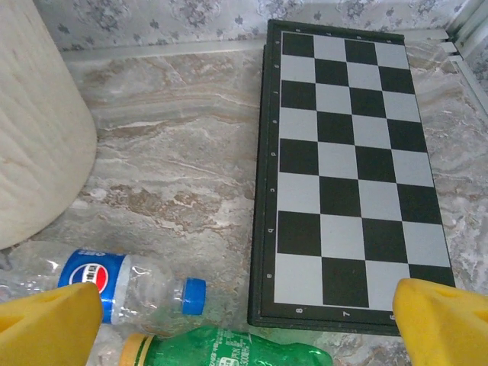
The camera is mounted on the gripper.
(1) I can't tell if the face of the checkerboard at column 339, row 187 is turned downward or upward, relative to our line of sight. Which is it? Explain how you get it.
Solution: Normal (right, down, forward): (0.07, -0.40, -0.91)
Result: Up.
